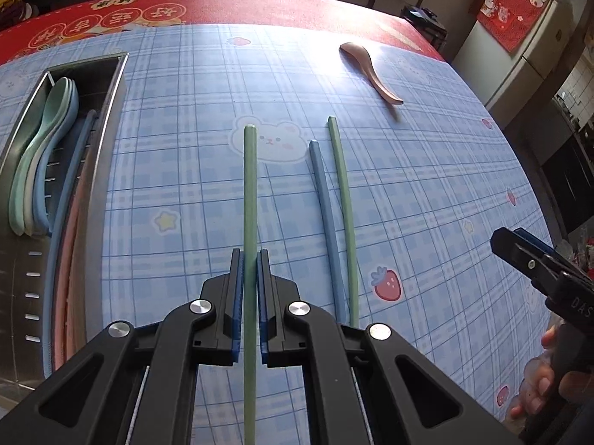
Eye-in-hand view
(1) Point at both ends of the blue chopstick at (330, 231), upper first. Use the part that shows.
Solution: (311, 140) and (342, 323)
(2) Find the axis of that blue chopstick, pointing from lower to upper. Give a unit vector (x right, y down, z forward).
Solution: [-0.12, -0.93, 0.35]
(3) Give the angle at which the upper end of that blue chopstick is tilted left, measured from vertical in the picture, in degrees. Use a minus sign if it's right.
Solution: 9
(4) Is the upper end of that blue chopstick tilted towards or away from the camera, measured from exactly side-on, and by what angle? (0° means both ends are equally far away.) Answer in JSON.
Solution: {"direction": "away", "degrees": 20}
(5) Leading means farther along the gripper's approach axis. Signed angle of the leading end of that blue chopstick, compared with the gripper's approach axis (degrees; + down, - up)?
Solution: -46
